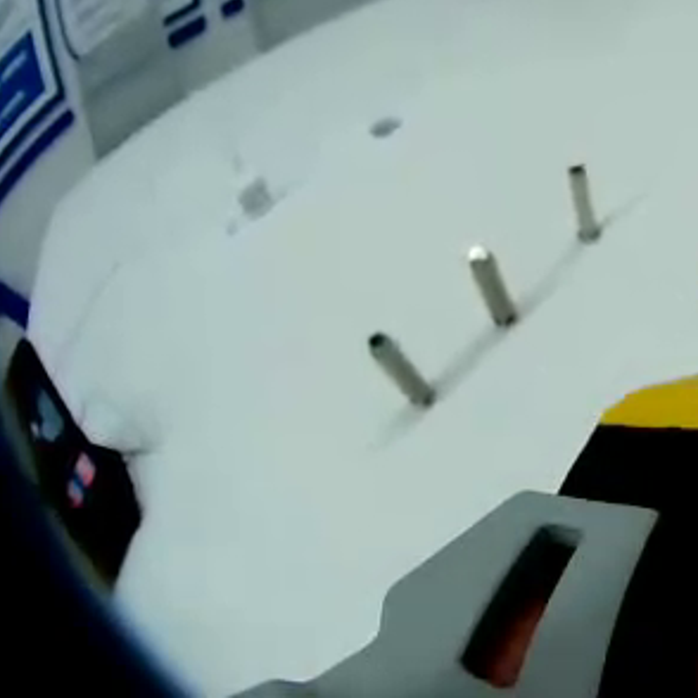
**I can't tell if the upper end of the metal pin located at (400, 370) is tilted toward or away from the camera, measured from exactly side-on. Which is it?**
toward the camera

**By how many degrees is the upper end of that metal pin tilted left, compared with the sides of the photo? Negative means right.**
40

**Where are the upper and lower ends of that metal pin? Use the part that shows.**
(372, 335) and (430, 404)

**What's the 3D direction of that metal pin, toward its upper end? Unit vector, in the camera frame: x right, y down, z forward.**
x=-0.50, y=-0.57, z=-0.65

